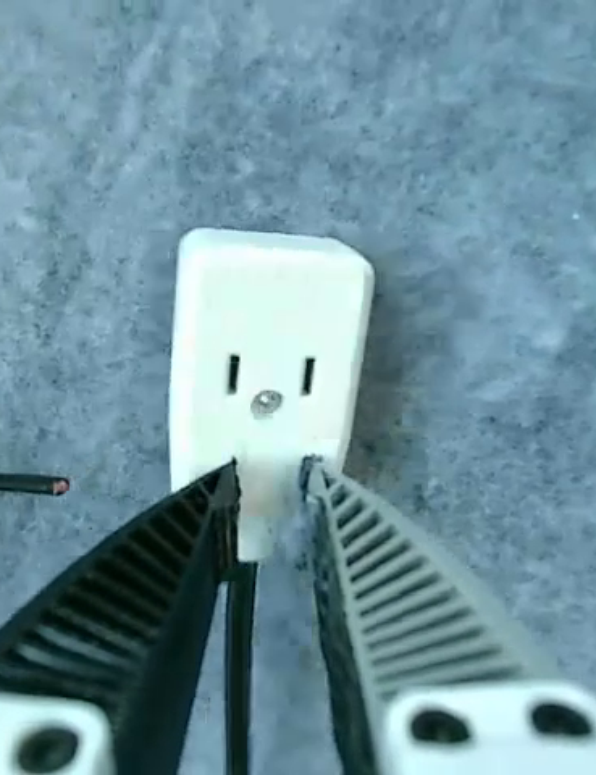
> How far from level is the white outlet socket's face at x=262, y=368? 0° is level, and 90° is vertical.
9 degrees
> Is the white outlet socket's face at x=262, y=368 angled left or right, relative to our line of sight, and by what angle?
left by 6 degrees
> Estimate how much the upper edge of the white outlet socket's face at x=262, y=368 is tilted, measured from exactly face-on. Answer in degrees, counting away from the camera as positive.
-25
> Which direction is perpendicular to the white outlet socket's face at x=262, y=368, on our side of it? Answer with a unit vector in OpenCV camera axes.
[-0.04, 0.45, -0.89]
